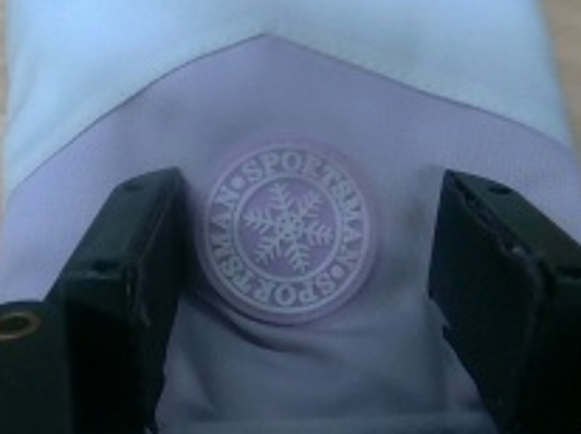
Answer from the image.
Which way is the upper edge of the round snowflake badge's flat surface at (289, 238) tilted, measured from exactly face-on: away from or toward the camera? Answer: Away.
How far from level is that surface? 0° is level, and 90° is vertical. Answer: 8 deg.
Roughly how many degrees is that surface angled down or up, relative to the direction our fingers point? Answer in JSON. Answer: {"direction": "up", "degrees": 30}
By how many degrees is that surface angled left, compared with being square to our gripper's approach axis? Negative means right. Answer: -1
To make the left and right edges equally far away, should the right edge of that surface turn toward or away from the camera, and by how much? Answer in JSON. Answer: {"turn": "toward", "degrees": 5}
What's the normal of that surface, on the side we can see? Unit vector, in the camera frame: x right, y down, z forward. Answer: (0.09, -0.18, -0.98)
